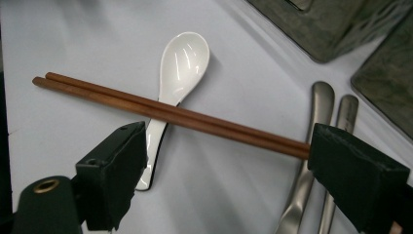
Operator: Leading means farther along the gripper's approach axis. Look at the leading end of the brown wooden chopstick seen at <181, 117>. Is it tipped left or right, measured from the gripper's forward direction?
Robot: Left
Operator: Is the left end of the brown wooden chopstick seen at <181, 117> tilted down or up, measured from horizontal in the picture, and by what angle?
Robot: Up by 15 degrees
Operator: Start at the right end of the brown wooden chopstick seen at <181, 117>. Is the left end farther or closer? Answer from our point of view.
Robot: Farther
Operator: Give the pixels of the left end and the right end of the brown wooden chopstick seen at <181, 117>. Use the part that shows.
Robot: <34, 76> and <308, 152>
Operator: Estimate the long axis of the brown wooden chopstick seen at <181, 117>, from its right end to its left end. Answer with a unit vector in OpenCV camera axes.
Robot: x=-0.92, y=-0.24, z=0.30
